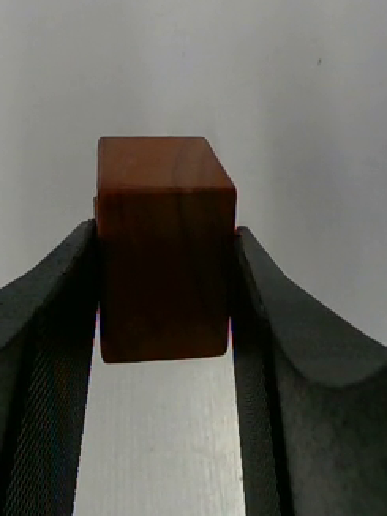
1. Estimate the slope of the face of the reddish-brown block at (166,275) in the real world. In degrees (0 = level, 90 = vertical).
33 degrees.
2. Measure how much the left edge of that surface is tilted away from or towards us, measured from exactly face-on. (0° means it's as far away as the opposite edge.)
Towards by 4 degrees.
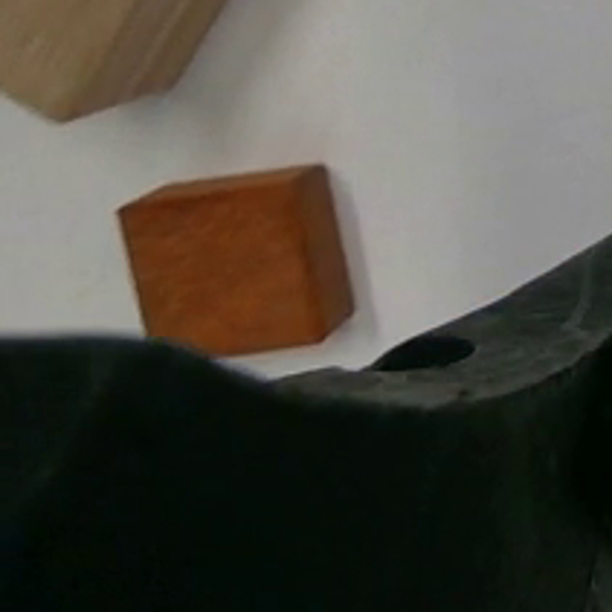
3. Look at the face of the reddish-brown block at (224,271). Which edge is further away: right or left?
Left.
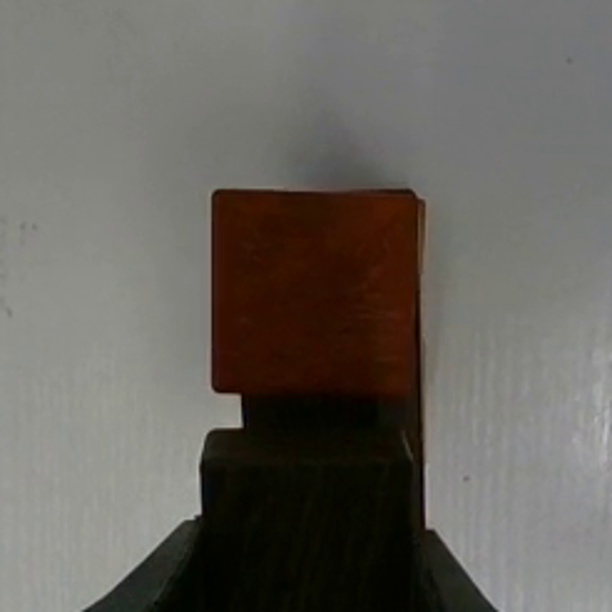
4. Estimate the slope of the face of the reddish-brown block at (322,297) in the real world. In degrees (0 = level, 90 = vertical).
9 degrees.
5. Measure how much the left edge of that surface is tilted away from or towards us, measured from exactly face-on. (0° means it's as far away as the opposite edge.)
Away by 1 degree.
